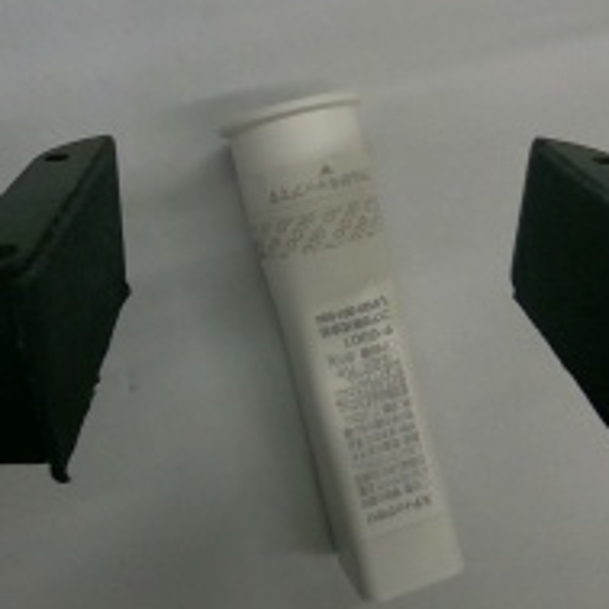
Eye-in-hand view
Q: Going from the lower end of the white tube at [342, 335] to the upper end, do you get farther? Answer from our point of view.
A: No
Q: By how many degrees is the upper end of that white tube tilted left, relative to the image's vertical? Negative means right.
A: 14
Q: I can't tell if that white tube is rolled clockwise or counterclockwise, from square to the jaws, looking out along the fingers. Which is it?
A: Counterclockwise
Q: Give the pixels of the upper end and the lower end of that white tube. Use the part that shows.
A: [285, 103] and [406, 594]
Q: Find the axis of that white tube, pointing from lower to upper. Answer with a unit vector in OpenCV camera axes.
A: (-0.24, -0.96, -0.14)
